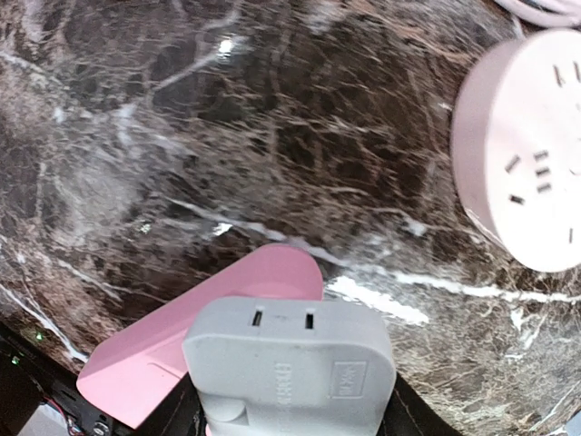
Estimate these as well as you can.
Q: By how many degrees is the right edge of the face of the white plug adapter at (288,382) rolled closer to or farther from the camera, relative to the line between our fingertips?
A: Closer by 7 degrees
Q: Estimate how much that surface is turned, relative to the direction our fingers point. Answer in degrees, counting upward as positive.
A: 5
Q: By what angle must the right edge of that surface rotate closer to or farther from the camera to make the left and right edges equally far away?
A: Turn it farther from the camera by 9 degrees
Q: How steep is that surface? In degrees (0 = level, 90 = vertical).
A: 2 degrees
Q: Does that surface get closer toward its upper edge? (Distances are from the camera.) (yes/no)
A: Yes
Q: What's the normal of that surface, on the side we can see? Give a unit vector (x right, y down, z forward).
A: (-0.10, 0.32, -0.94)
